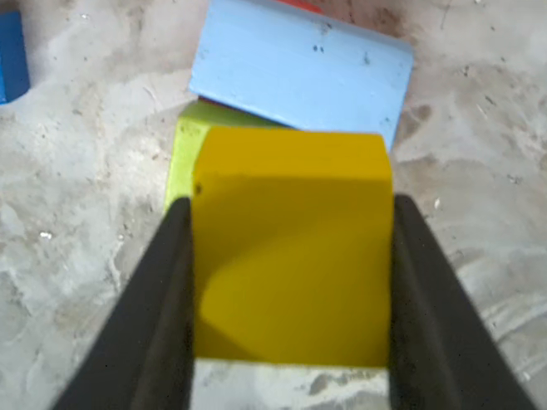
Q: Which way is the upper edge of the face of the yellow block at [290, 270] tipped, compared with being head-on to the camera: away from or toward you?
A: toward
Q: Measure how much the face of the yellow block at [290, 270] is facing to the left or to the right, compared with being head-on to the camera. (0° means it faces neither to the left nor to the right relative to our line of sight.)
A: left by 3 degrees
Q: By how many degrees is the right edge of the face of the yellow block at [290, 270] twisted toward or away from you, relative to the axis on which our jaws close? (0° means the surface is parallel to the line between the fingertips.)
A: toward by 3 degrees
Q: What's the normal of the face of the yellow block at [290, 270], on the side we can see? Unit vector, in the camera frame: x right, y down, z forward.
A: [-0.07, 0.46, -0.88]
